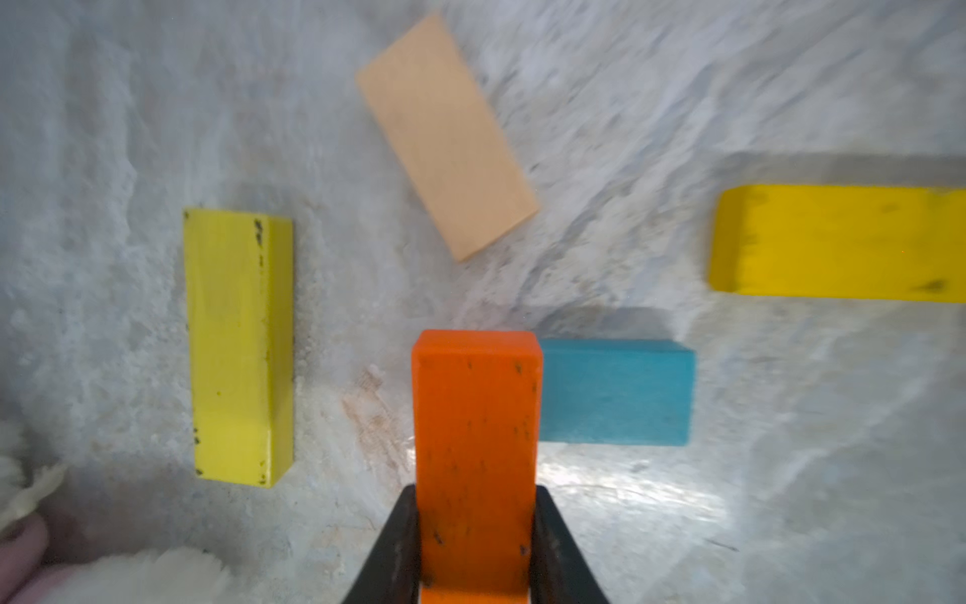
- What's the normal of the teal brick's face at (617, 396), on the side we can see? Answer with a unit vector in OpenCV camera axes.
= (-0.05, 0.19, -0.98)
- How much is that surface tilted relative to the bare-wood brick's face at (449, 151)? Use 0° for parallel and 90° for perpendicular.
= 2°
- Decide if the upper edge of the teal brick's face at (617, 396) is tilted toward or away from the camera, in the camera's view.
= Toward
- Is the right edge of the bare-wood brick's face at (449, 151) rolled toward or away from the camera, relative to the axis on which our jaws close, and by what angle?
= 5° toward
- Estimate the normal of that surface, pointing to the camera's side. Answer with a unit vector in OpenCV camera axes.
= (-0.07, 0.16, -0.98)
